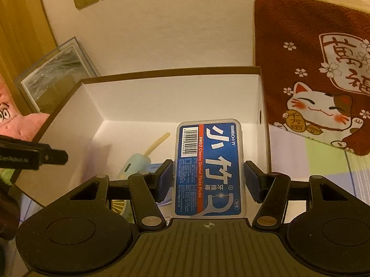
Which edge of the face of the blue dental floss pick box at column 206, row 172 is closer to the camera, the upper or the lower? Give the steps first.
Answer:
Normal (right, down, forward): [-0.20, -0.47, -0.86]
Result: Lower
